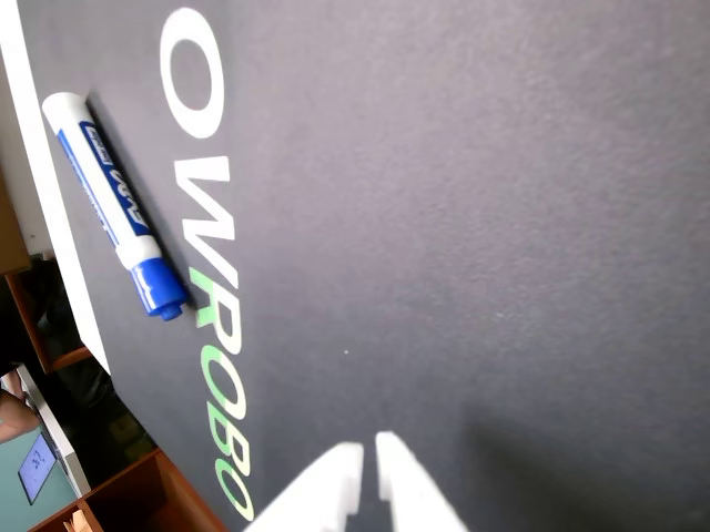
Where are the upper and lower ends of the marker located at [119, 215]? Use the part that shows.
[56, 93] and [174, 317]
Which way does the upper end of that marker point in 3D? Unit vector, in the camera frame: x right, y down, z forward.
(-0.50, -0.87, 0.06)
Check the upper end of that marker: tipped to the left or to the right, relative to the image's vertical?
left
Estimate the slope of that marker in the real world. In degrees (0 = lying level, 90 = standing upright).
1°
